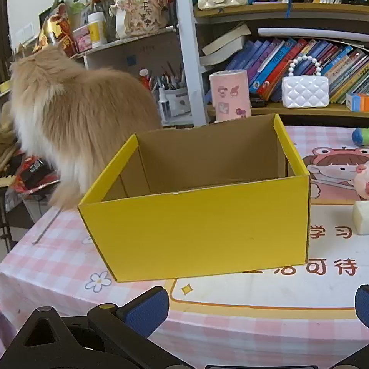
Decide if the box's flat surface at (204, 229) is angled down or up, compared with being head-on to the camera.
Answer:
Down
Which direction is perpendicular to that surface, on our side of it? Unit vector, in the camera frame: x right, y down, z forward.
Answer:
x=-0.15, y=0.49, z=-0.86
